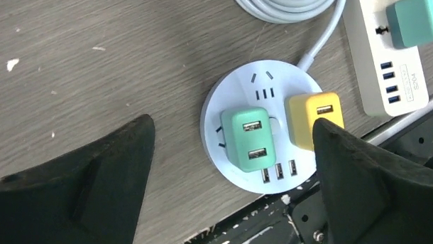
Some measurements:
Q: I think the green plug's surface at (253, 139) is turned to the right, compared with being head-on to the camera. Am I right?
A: Yes
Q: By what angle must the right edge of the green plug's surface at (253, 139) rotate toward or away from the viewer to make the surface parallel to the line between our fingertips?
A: Turn it toward the viewer by 13°
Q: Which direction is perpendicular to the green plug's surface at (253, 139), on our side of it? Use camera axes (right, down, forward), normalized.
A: (0.16, 0.07, -0.98)
